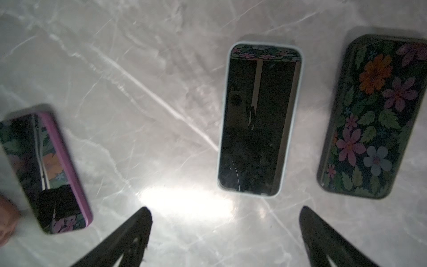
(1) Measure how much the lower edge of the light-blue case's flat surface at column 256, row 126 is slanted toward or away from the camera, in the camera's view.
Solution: 8° away
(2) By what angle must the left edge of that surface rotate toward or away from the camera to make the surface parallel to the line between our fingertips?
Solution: turn it 9° toward the camera
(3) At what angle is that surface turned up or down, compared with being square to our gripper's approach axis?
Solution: 18° up
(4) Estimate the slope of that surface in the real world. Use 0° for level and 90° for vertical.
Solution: 4°
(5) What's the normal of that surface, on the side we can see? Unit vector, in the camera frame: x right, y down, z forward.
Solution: x=-0.20, y=0.18, z=-0.96
